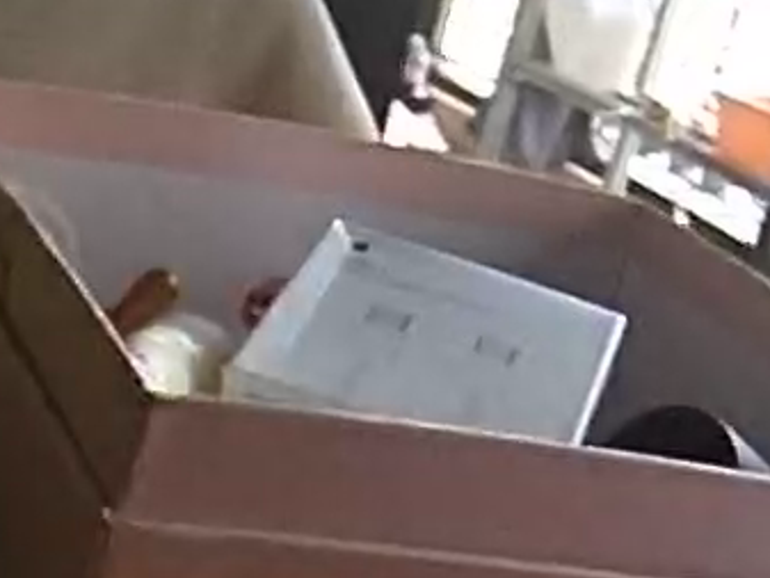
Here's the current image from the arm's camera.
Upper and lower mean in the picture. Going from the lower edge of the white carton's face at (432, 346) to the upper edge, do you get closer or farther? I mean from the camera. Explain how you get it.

Normal (right, down, forward): [0.15, -0.85, -0.51]
Result: Farther.

